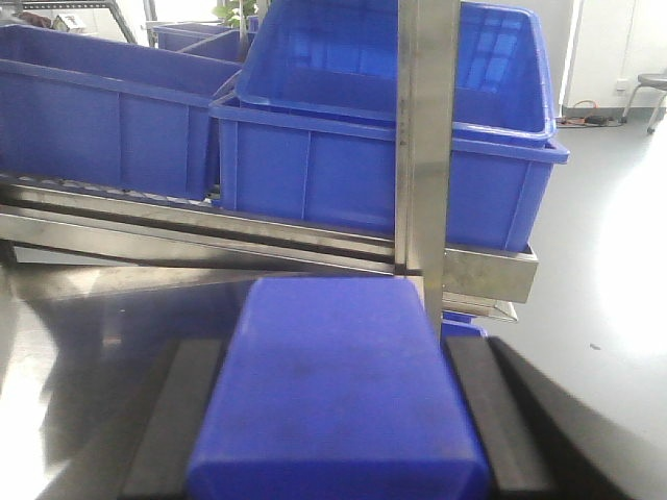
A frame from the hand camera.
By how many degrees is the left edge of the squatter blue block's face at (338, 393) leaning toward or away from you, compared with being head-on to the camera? Away by 3°
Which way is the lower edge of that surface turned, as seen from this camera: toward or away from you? Toward
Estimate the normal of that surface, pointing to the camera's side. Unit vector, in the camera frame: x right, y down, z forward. [-0.04, -0.90, -0.43]
